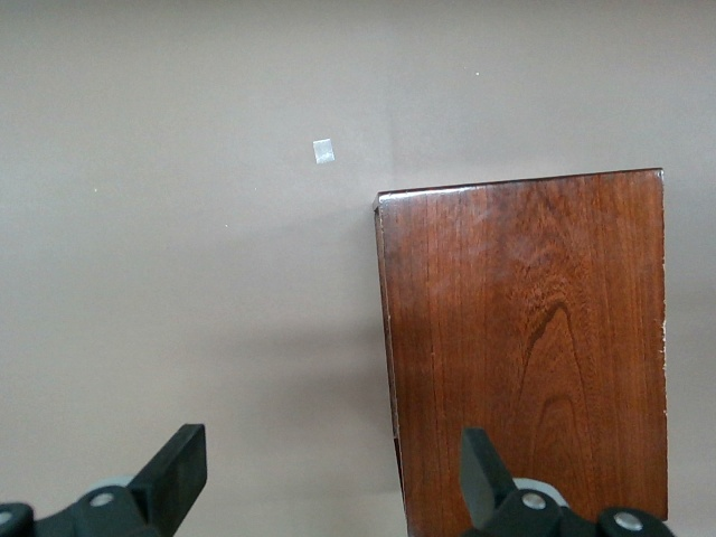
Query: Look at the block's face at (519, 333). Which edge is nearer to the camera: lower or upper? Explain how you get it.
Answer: Normal (right, down, forward): (0.01, 0.10, -0.99)
Result: The upper edge
